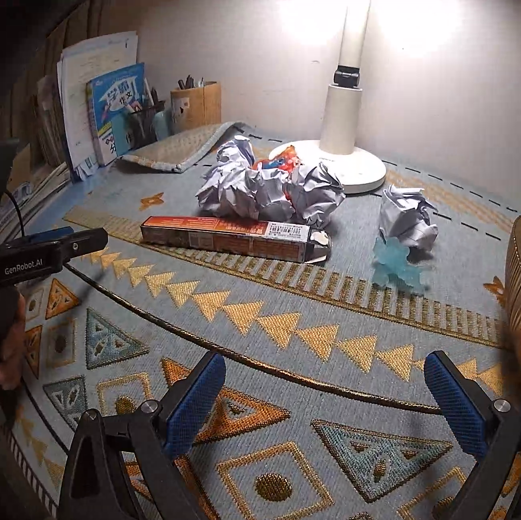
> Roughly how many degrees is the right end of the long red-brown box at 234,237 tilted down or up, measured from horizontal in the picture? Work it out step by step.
Ends: right 329,249; left 140,228
Result: Down by 6°
